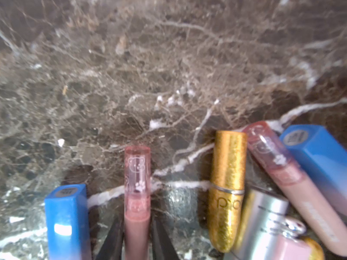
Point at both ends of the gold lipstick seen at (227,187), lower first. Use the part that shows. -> (221,251) and (232,131)
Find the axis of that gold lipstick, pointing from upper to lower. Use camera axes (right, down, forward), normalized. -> [-0.08, 1.00, 0.02]
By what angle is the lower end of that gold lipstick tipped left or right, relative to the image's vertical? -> 6° left
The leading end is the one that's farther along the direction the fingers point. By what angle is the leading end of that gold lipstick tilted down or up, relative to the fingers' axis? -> 66° up
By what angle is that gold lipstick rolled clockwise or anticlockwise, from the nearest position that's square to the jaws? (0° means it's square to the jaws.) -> 4° clockwise
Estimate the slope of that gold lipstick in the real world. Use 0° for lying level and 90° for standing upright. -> 0°
